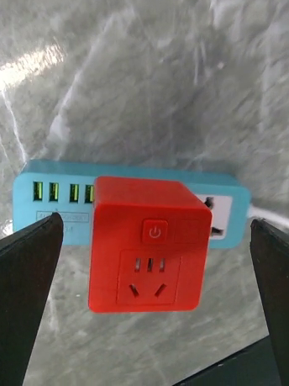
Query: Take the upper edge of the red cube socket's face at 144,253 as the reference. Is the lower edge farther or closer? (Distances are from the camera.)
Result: Farther.
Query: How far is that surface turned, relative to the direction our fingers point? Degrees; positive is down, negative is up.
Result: -36
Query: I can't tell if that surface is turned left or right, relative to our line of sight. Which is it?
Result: Right.
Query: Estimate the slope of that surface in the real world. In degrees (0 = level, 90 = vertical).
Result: 3°.
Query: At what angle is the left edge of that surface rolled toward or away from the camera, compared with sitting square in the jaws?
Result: Toward the camera by 13°.
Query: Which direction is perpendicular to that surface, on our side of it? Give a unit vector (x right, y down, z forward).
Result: x=0.14, y=0.27, z=-0.95
